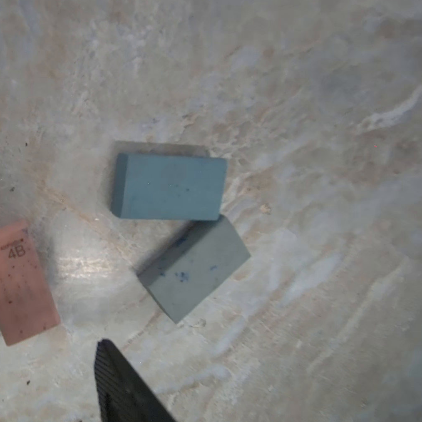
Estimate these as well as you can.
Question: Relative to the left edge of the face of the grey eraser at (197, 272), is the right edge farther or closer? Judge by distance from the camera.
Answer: farther

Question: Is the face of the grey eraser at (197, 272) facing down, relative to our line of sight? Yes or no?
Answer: yes

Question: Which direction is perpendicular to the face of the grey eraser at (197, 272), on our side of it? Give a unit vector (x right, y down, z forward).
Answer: x=0.65, y=0.22, z=-0.73

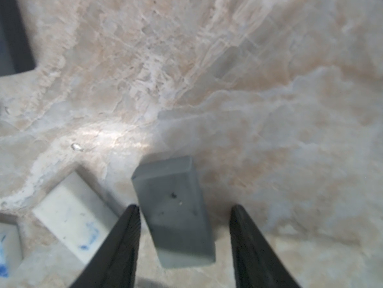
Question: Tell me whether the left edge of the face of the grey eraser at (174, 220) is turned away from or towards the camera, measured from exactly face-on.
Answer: away

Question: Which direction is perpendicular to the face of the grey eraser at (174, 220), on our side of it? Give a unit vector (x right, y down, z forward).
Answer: x=-0.11, y=0.48, z=-0.87

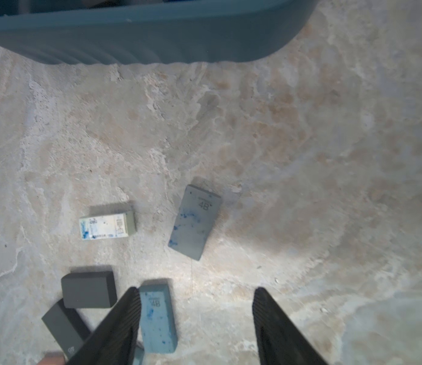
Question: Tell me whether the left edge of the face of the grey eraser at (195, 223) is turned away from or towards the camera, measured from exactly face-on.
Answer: away

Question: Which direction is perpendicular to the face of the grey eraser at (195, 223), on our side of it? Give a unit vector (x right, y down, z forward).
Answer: x=-0.18, y=0.06, z=-0.98

